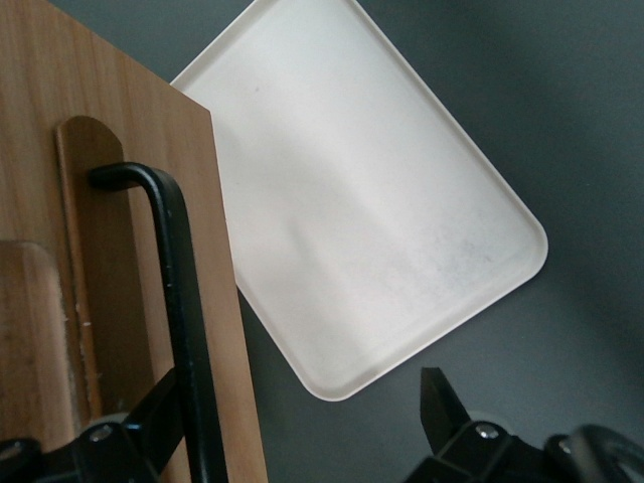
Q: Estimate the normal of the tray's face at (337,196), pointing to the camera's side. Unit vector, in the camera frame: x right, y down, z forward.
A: x=-0.26, y=0.01, z=-0.96
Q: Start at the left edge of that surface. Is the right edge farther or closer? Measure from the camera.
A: closer
